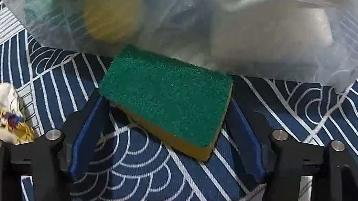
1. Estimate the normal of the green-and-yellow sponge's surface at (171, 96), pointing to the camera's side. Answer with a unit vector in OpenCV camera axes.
x=-0.10, y=-0.30, z=-0.95
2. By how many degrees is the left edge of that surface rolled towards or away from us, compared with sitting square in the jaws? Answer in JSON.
{"direction": "away", "degrees": 10}
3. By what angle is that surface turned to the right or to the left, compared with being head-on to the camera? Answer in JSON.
{"direction": "left", "degrees": 8}
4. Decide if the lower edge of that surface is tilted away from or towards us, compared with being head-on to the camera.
Towards
